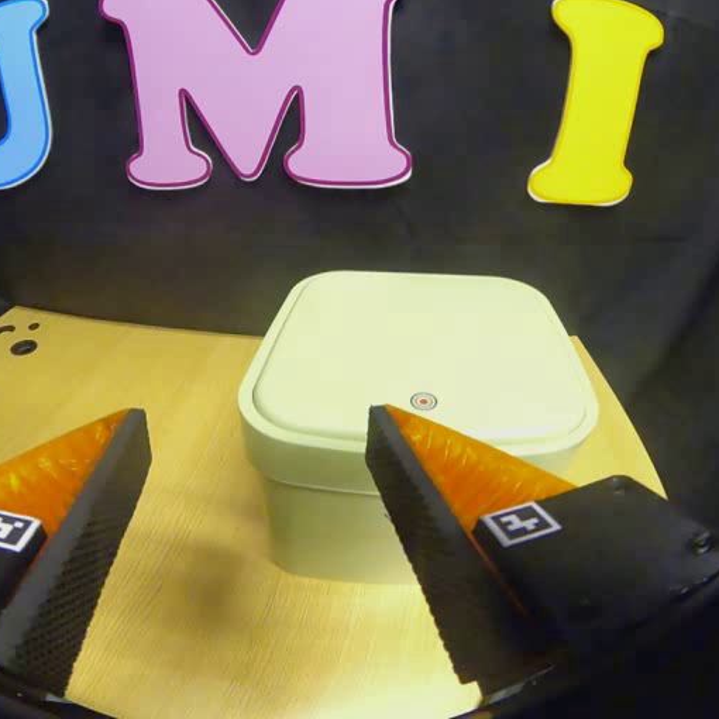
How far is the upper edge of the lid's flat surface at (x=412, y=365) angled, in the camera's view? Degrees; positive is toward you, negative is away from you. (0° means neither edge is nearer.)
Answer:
-49
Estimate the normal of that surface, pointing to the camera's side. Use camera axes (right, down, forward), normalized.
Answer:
x=0.03, y=-0.76, z=-0.65
